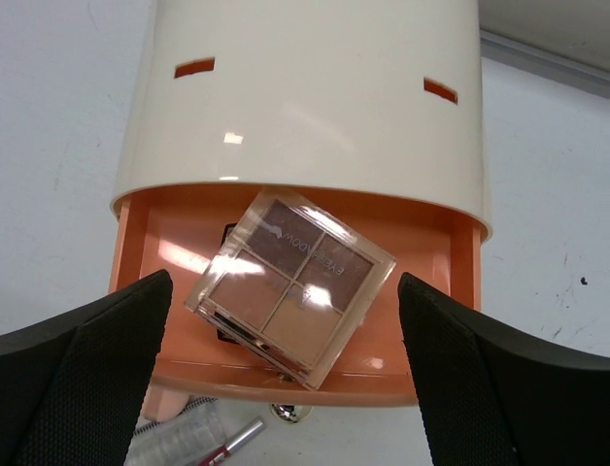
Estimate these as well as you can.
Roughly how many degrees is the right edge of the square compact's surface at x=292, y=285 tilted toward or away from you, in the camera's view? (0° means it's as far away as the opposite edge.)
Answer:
Away from me by 1 deg.
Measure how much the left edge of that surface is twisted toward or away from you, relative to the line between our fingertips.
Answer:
Toward me by 2 deg.
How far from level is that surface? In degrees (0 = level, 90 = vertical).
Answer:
2 deg.
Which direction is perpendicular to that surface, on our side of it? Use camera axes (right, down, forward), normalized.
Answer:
x=0.05, y=-0.16, z=-0.99
